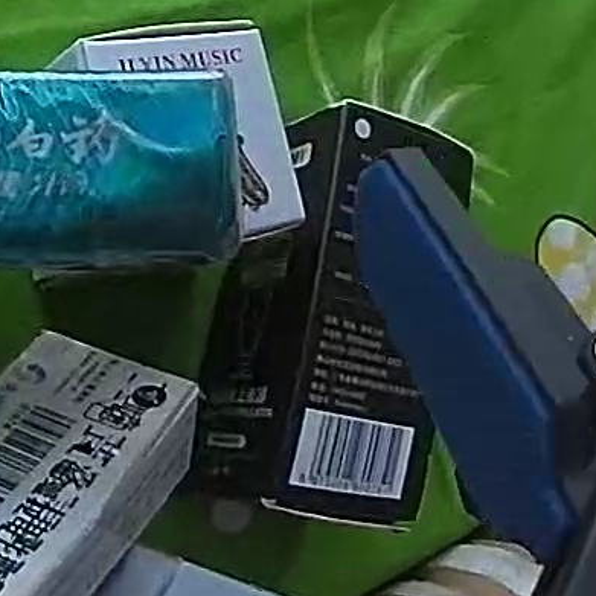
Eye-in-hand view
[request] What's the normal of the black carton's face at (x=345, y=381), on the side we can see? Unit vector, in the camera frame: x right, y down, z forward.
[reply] (0.57, -0.08, -0.82)
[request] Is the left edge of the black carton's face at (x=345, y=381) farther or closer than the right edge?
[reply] closer
